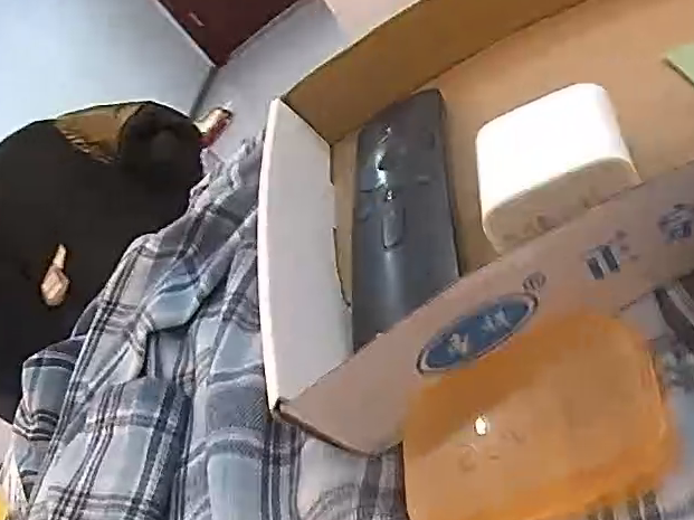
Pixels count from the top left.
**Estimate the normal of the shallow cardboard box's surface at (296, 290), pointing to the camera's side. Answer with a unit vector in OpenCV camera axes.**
(0.72, -0.61, -0.32)

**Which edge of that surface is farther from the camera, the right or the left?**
the right edge

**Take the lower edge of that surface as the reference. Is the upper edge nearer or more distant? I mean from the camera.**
more distant

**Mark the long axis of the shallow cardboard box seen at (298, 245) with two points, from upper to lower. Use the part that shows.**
(300, 94) and (312, 396)

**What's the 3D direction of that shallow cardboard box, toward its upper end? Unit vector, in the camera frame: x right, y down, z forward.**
(-0.13, -0.59, 0.80)

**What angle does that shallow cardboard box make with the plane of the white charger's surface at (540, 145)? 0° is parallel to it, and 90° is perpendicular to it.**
1 degree

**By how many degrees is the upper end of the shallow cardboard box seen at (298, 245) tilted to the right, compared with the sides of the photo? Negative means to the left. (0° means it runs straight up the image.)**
-2

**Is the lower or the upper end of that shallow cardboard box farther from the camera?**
the upper end

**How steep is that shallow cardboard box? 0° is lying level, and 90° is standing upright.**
2 degrees

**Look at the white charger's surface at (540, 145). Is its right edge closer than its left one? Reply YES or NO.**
YES

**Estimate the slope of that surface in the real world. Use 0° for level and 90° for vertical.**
2 degrees

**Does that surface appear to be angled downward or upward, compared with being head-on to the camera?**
upward

